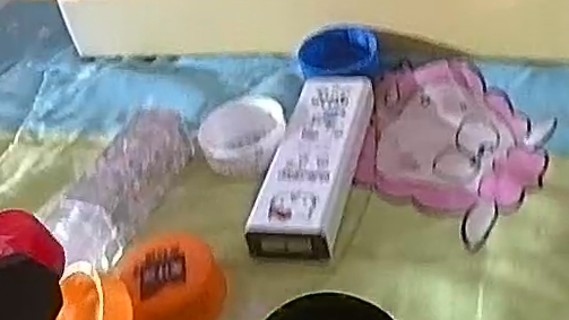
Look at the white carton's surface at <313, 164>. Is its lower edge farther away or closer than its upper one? closer
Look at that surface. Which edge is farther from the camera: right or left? the left edge
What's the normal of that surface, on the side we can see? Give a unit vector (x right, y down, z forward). x=-0.22, y=-0.76, z=-0.61
